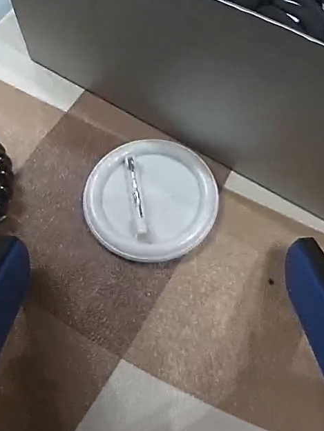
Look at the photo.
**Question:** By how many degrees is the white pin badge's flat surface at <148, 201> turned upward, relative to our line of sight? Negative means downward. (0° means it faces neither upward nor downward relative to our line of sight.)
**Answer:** 22

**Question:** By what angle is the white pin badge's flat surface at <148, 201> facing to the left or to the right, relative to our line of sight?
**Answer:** Left by 5 degrees

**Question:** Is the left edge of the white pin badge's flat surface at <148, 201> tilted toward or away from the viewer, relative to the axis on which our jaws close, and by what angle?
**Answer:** Away by 4 degrees

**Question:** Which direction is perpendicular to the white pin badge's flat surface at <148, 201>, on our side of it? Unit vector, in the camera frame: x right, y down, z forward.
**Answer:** (-0.06, -0.34, -0.94)

